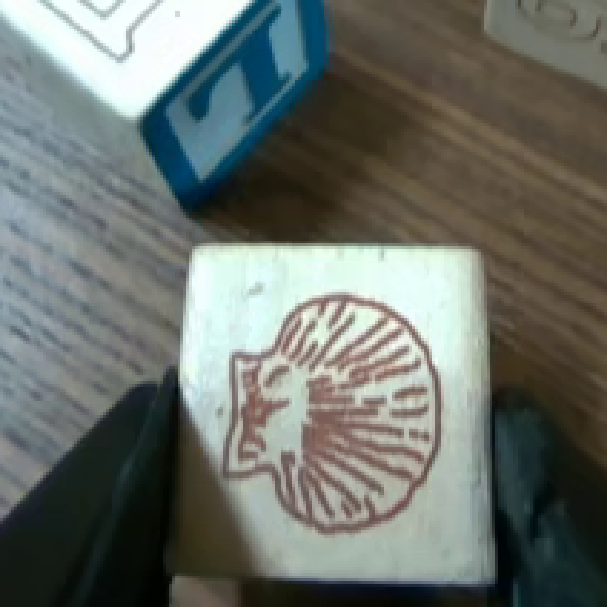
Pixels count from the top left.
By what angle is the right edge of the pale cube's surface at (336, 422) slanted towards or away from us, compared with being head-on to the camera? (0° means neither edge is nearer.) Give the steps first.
Normal (right, down, forward): [-0.08, -0.18, -0.98]
Result: 3 degrees towards.
